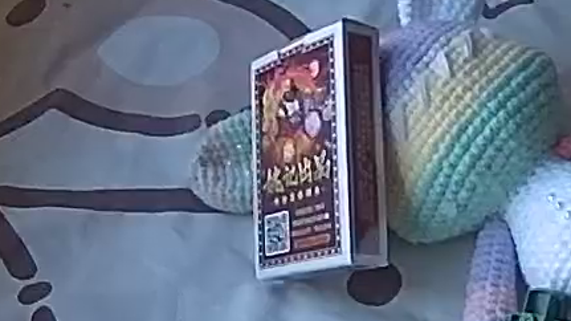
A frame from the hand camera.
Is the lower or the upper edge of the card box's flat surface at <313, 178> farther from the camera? Upper
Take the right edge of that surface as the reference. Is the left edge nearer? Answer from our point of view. No
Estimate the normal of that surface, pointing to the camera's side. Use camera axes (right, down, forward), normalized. x=-0.73, y=-0.24, z=-0.64
